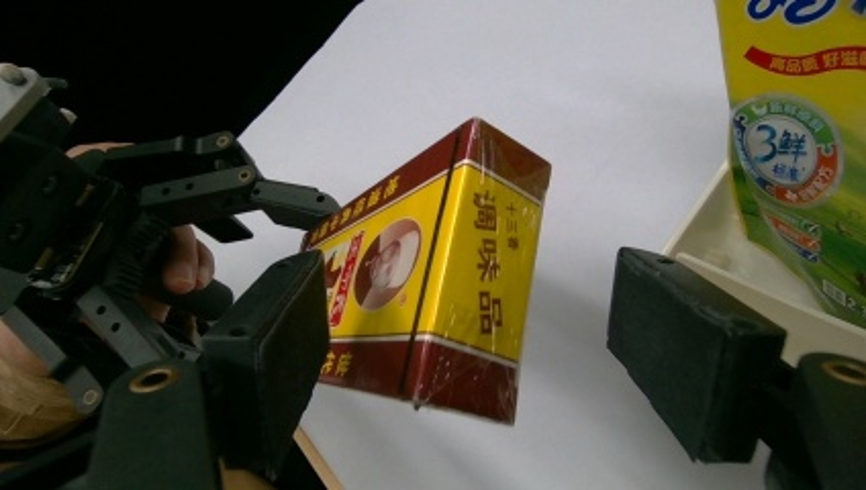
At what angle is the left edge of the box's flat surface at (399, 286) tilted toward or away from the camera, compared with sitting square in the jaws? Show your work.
Normal (right, down, forward): [-0.80, -0.34, -0.49]
Line between the fingertips: [1.00, 0.01, 0.01]
Result: Away by 54 deg

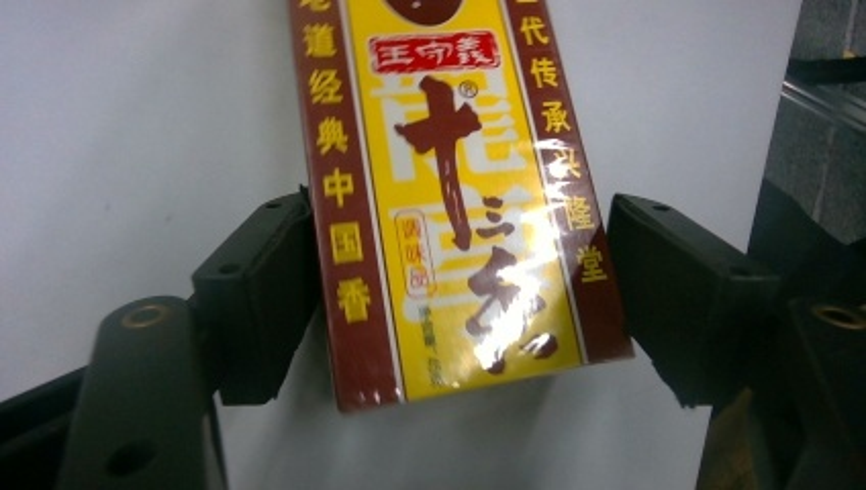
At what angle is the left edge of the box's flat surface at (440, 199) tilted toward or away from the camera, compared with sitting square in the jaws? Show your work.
Normal (right, down, forward): [0.14, -0.21, -0.97]
Line between the fingertips: [1.00, 0.00, 0.00]
Result: Toward by 8 deg

